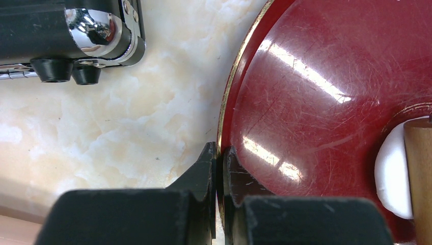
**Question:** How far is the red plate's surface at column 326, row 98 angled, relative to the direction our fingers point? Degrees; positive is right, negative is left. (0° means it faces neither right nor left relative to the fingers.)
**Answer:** 5

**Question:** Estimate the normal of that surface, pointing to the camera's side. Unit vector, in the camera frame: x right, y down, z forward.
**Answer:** (0.04, 0.16, -0.99)

